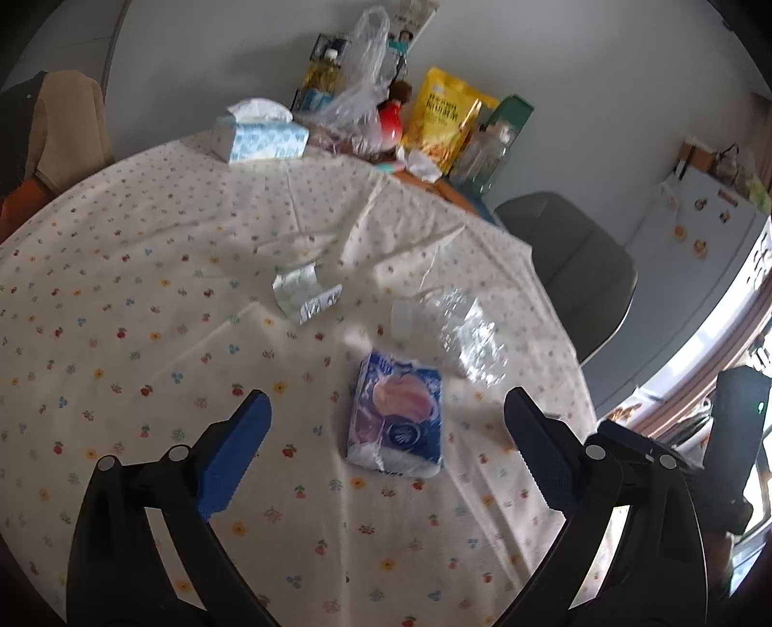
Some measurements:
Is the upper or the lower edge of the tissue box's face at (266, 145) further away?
Lower
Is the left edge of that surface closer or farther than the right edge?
Closer
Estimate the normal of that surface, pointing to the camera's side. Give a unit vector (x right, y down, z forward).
x=0.72, y=0.65, z=-0.25
